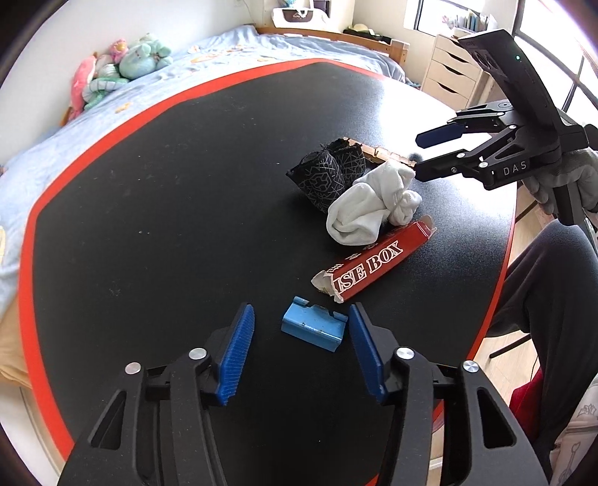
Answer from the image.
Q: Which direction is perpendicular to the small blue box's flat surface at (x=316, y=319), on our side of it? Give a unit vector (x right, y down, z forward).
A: [0.24, -0.84, -0.49]
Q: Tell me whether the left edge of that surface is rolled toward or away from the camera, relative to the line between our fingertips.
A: Toward.
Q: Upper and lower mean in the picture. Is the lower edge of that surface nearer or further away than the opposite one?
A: Nearer.
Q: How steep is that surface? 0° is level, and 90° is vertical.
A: 30°.
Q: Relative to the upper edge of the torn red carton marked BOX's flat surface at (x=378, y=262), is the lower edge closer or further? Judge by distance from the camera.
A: Closer.
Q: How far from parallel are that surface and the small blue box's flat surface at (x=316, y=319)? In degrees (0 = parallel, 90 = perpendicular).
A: 34°.
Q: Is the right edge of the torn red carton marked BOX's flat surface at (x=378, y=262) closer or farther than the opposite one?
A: Farther.
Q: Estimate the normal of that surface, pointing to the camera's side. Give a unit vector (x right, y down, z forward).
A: [0.08, -0.45, -0.89]
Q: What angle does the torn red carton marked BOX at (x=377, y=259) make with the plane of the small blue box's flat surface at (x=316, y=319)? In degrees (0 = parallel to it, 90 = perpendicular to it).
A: 25°.
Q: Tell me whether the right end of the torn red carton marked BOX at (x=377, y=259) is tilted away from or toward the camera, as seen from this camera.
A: Away.
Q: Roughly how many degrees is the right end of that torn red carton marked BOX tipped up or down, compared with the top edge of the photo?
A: 33° up.
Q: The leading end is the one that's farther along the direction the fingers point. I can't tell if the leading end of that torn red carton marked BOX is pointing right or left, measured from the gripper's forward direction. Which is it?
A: Right.
